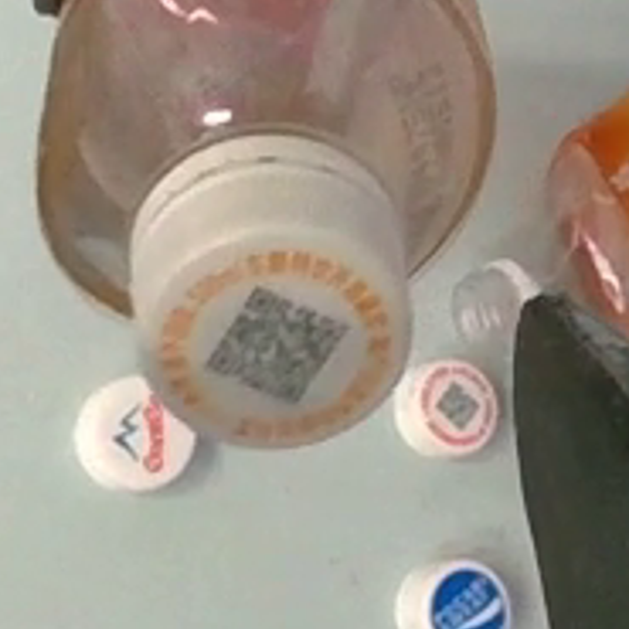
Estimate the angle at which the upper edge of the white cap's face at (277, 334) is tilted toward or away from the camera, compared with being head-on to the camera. 36° toward the camera
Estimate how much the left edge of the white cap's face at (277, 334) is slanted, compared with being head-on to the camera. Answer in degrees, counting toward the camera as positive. 5
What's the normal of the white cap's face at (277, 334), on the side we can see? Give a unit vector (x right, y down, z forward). [0.09, 0.58, -0.81]
